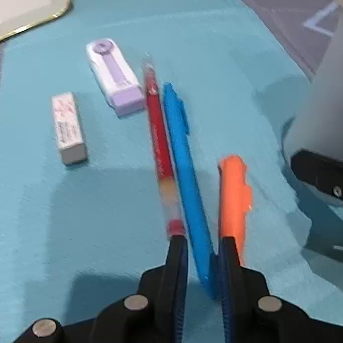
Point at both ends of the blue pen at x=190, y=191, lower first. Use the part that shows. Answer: x=213, y=298 and x=168, y=82
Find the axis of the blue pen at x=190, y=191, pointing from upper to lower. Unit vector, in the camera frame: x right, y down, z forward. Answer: (0.15, 0.86, -0.49)
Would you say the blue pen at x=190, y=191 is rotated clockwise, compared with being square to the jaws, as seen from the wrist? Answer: No.
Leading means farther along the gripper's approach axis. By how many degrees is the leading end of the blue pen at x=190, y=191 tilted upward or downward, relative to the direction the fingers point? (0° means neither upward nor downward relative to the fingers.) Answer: 45 degrees up.
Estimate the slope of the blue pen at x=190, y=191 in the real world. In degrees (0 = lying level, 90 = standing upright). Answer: 1 degree.
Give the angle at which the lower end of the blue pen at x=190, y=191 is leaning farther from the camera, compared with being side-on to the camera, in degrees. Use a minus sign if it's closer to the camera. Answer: -29
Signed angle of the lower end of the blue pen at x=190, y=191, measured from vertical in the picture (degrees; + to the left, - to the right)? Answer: -12
